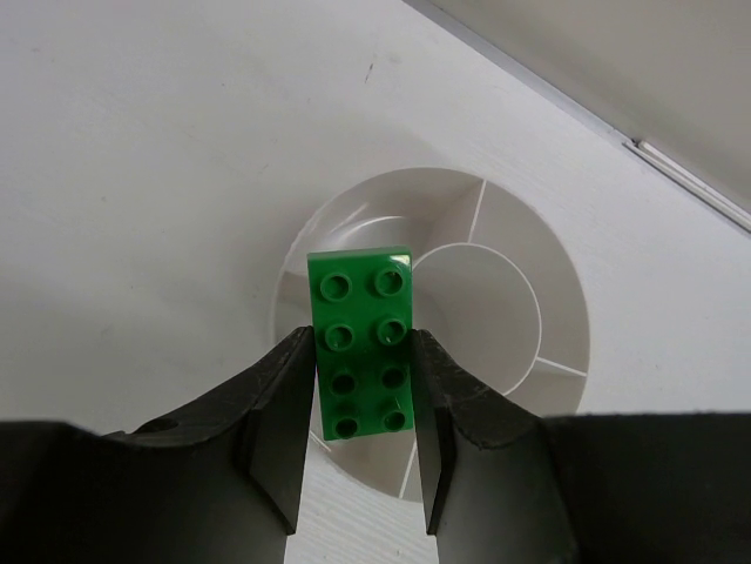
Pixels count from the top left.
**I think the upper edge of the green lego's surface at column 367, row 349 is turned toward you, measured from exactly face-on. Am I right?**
yes

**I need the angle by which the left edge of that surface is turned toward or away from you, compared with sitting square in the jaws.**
toward by 8 deg

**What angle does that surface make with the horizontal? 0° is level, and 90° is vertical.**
24 deg

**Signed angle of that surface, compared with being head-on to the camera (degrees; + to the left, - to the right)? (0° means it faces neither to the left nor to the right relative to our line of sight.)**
-7

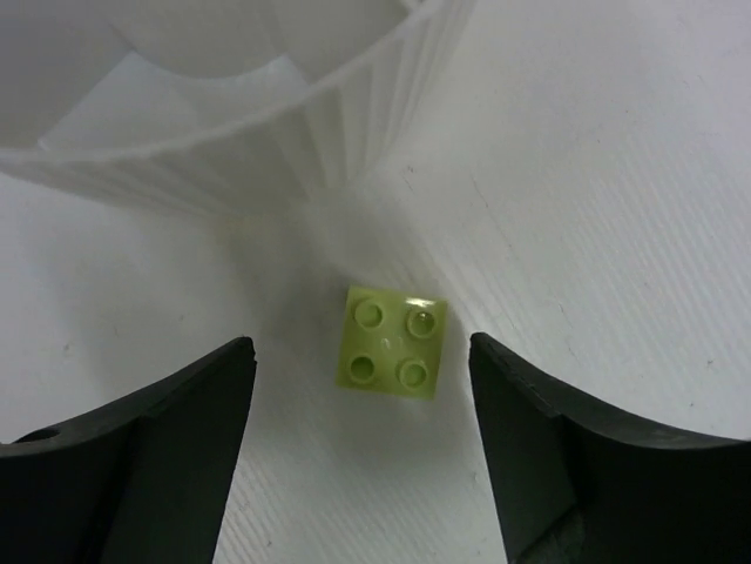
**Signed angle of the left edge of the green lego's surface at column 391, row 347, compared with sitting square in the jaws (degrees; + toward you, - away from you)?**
3

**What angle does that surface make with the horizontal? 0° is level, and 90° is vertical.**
2 deg

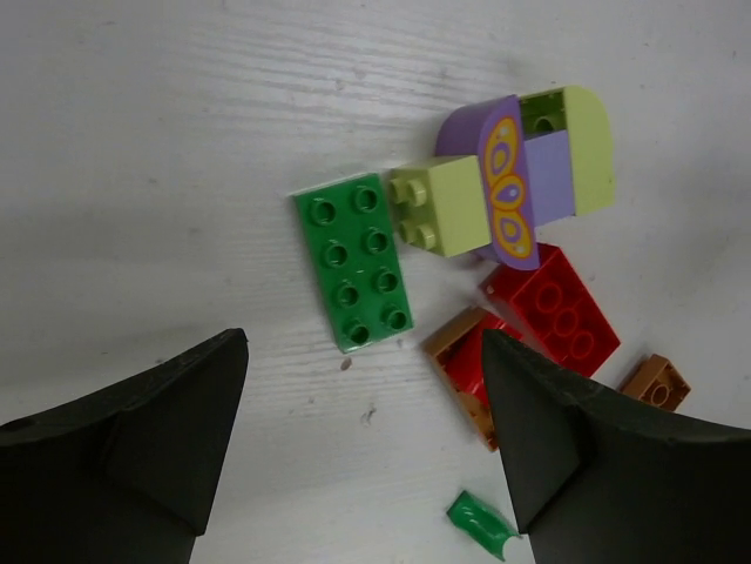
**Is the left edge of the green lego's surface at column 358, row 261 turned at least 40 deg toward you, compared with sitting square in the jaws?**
no

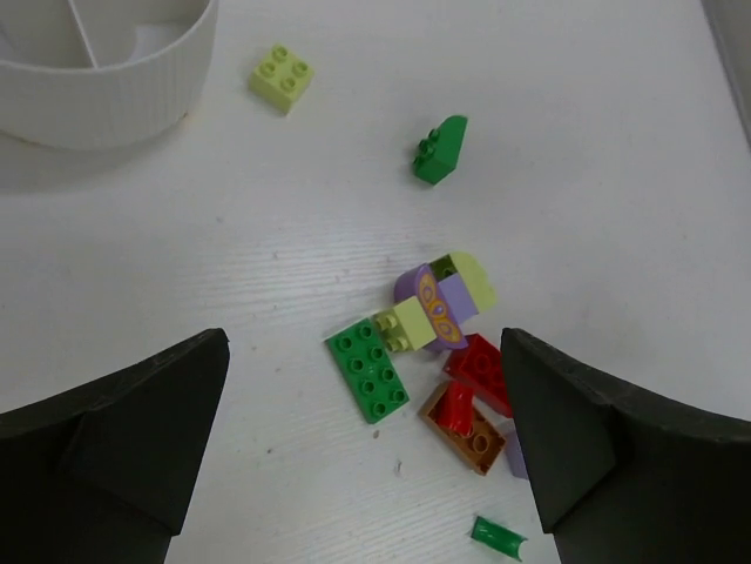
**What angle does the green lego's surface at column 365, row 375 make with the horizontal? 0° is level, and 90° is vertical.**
2 deg

